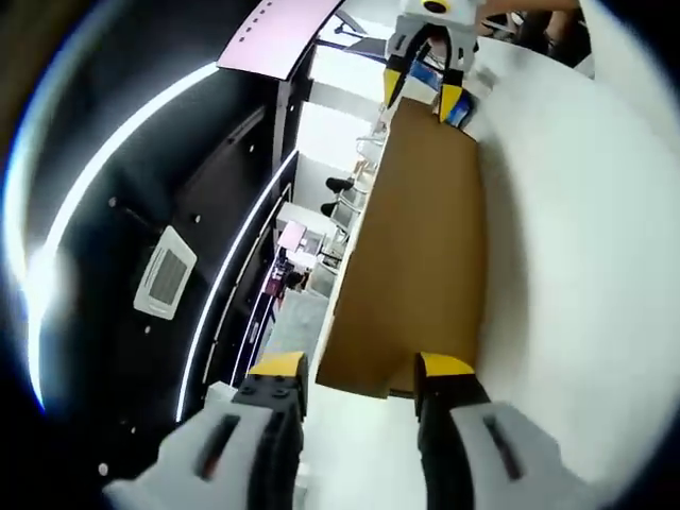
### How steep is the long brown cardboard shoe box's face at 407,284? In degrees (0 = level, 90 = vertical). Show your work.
Normal (right, down, forward): [0.28, -0.33, -0.90]
Up: [-0.93, -0.35, -0.10]
Result: 87 degrees.

